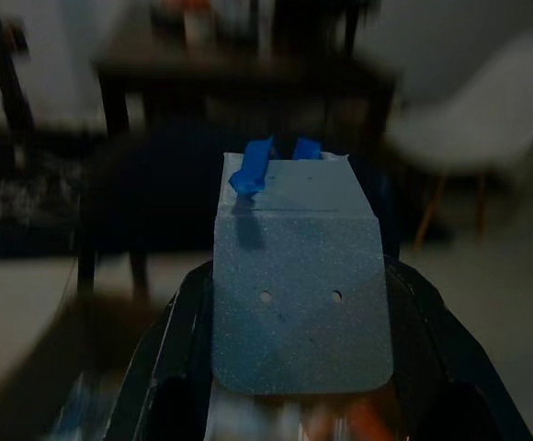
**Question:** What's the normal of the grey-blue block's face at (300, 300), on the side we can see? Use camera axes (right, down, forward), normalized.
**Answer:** x=0.05, y=-0.14, z=-0.99

